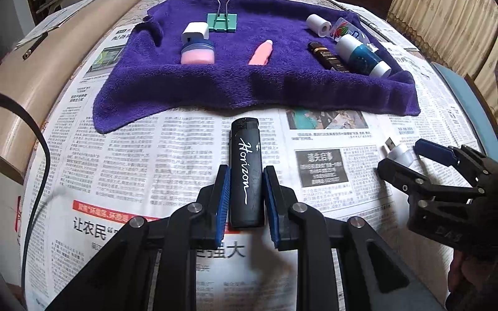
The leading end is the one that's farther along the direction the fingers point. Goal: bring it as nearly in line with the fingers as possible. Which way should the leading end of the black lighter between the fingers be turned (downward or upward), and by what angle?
turn it 44° down

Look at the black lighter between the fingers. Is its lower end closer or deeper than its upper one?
closer

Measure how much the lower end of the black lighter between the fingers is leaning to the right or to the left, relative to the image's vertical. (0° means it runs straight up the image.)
1° right

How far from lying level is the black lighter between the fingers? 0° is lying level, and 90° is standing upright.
6°

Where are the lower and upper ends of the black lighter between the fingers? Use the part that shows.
(246, 228) and (245, 117)

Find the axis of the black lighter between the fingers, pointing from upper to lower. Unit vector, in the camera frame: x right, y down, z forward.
x=0.02, y=0.93, z=-0.36

